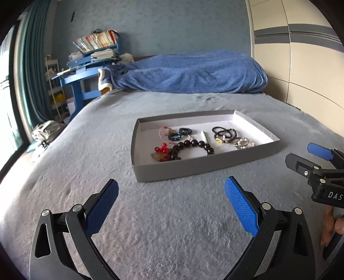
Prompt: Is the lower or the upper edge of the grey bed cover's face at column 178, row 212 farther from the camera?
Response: upper

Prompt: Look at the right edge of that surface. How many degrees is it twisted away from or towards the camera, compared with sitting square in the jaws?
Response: 3 deg towards

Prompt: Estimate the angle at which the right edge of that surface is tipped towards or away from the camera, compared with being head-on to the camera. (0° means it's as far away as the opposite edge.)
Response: 0 deg

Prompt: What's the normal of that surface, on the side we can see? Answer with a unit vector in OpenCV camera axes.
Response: [-0.03, -0.86, -0.51]

